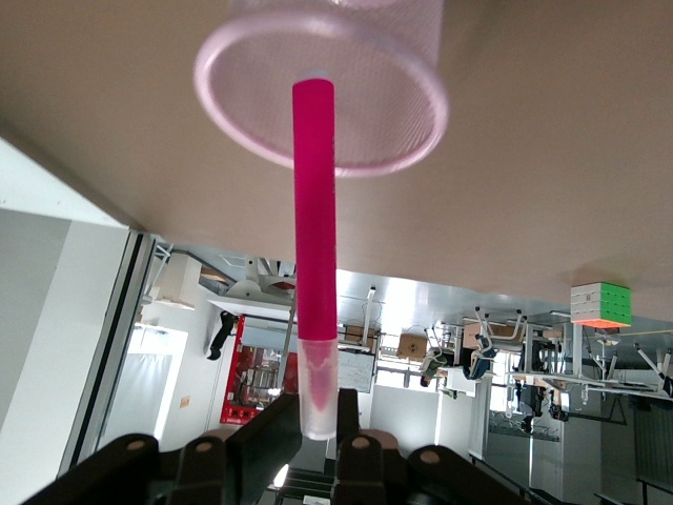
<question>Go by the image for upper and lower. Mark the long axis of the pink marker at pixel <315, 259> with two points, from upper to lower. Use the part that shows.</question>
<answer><312, 77> and <317, 441></answer>
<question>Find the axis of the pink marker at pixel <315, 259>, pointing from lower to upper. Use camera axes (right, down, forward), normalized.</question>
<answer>x=-0.01, y=-1.00, z=0.00</answer>
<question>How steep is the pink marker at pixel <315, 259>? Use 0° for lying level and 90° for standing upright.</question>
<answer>72°</answer>
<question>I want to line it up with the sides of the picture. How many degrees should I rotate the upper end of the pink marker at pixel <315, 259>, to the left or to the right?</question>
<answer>turn it right by 1°</answer>
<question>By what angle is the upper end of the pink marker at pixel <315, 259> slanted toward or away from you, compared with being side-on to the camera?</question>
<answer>toward by 1°</answer>
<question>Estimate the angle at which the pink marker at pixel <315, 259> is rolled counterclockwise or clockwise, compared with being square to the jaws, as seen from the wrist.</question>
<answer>0°</answer>
